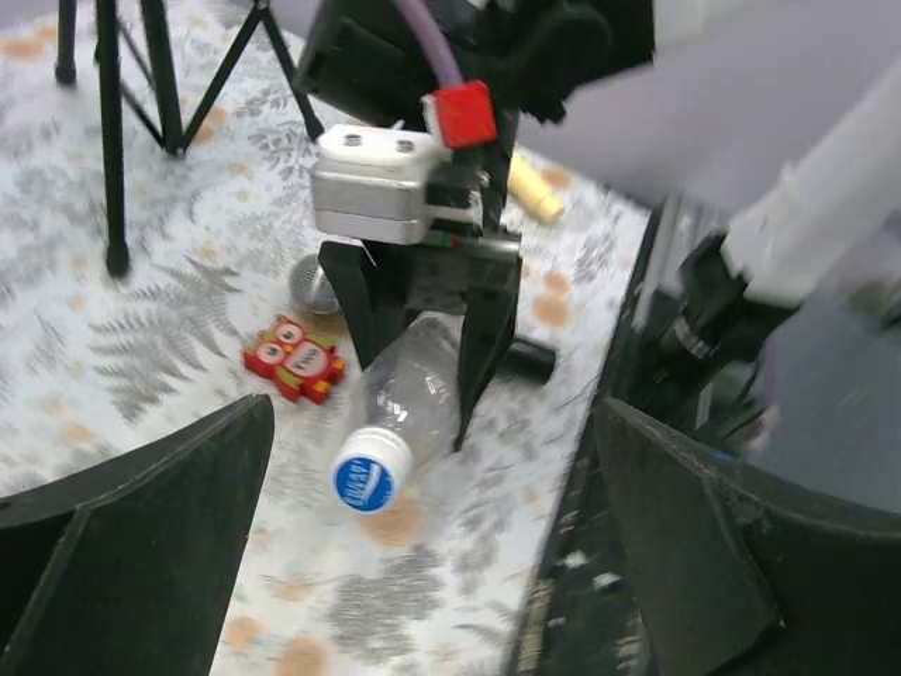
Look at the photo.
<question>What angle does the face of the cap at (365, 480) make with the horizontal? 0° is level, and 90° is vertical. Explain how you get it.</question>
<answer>Normal (right, down, forward): [-0.12, 0.23, -0.97]
Up: [0.27, -0.57, -0.78]
Result: 54°</answer>
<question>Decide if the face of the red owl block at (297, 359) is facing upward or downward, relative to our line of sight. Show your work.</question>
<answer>Normal (right, down, forward): [0.26, -0.56, -0.79]
Result: upward</answer>
